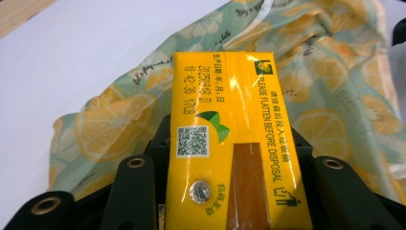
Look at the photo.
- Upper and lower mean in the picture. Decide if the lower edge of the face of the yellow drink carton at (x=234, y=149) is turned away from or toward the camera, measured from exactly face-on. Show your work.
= Normal (right, down, forward): x=0.06, y=-0.41, z=-0.91
Result: Toward the camera.
